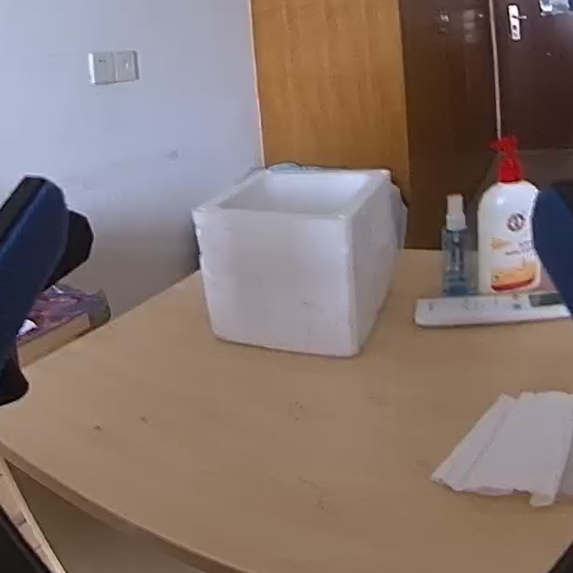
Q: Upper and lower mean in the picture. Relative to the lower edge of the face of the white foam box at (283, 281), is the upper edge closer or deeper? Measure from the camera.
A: closer
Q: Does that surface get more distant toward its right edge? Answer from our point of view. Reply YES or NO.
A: NO
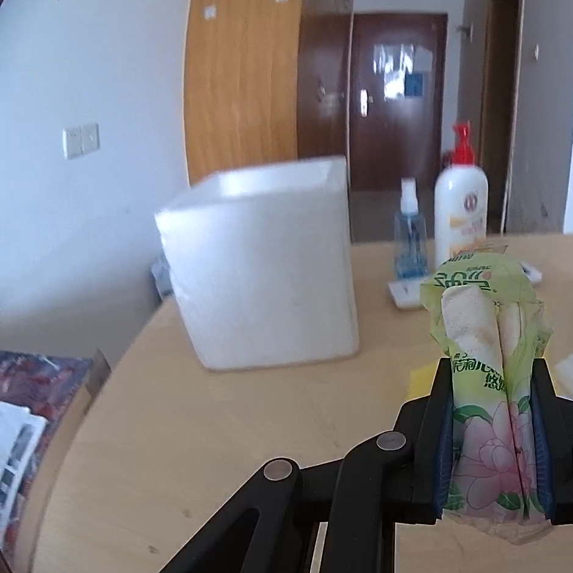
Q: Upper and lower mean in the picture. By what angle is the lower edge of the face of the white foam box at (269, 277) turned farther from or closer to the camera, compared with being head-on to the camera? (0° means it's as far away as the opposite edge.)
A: 26° farther
